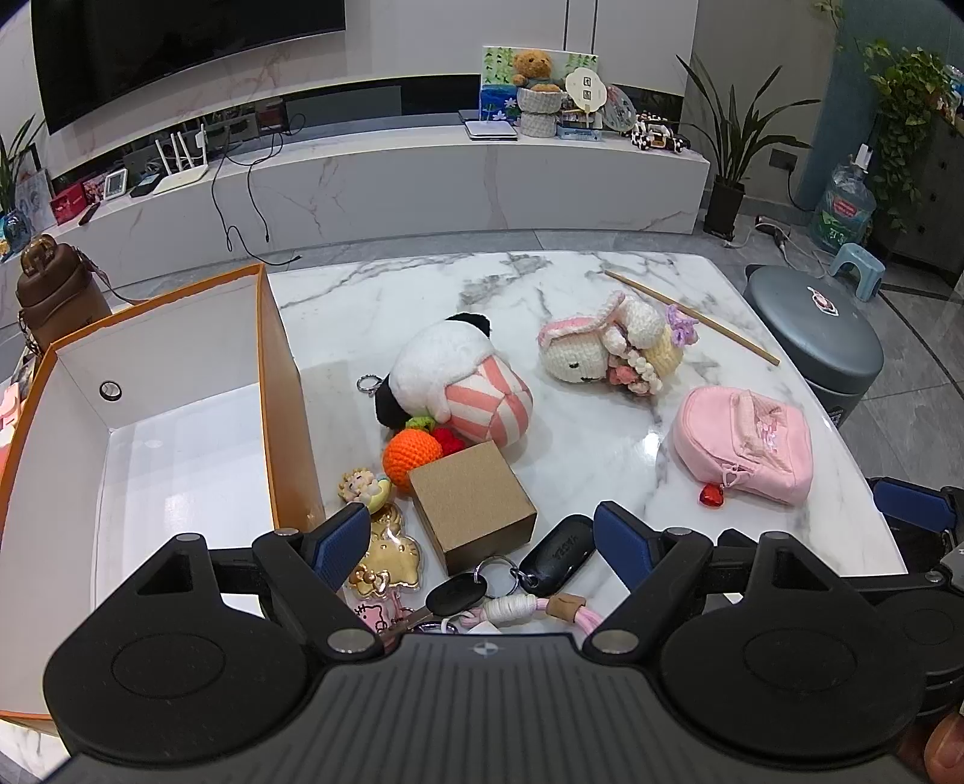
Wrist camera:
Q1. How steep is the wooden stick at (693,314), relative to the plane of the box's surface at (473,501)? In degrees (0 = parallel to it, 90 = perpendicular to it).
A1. 1 degree.

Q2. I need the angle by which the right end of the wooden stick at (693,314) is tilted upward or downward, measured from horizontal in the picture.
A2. Downward by 28 degrees.

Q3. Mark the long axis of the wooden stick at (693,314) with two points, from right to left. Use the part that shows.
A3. (779,363) and (604,270)

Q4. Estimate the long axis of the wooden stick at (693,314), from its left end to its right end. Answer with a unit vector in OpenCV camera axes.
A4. x=0.75, y=0.49, z=-0.44

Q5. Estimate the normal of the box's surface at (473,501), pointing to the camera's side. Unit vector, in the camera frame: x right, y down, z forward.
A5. x=0.02, y=-0.67, z=-0.74

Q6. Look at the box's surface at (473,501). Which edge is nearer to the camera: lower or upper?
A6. The lower edge.

